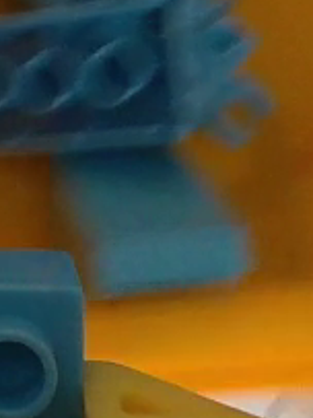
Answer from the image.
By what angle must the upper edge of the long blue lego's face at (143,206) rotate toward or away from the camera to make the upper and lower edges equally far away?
Turn it toward the camera by 56 degrees.
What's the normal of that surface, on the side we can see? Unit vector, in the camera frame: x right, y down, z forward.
(0.05, -0.83, -0.56)
